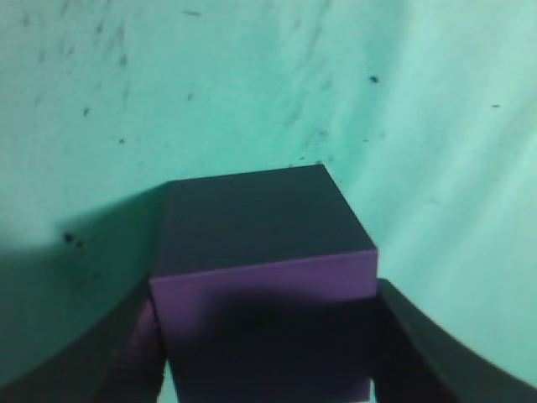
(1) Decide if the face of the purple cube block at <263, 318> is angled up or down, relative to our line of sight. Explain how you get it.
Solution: Normal (right, down, forward): x=0.08, y=0.42, z=-0.90
Result: down
